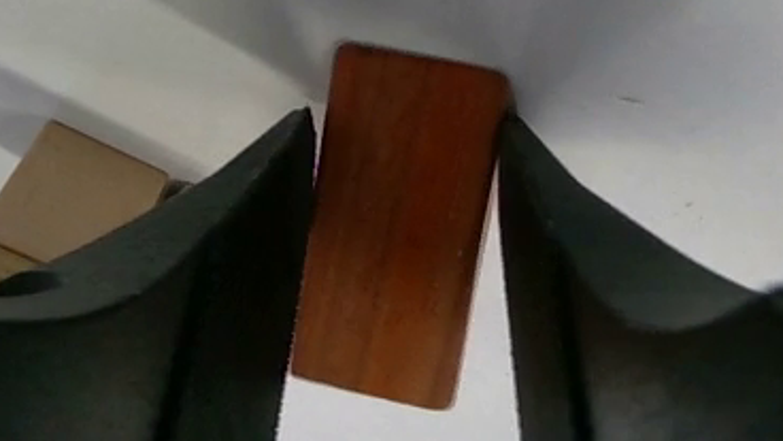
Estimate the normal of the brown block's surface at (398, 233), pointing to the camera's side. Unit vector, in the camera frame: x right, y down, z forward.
(-0.16, 0.24, -0.96)
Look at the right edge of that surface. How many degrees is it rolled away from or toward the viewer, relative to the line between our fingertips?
6° toward the viewer
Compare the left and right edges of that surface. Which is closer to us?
the right edge
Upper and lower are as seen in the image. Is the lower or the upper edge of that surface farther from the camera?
the lower edge
